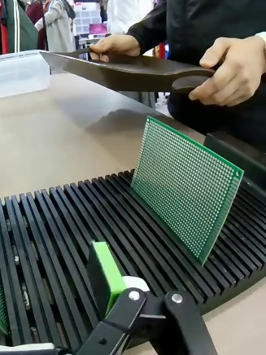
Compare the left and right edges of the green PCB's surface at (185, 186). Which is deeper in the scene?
The left edge.
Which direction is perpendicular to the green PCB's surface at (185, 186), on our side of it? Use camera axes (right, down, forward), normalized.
[-0.83, 0.00, -0.56]
